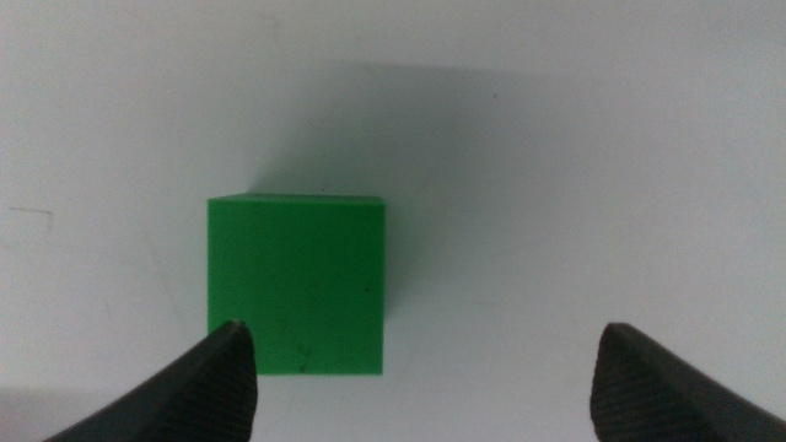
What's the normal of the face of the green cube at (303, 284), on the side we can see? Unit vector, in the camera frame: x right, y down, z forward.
[0.11, 0.03, -0.99]
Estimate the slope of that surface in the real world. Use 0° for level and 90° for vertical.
2 degrees
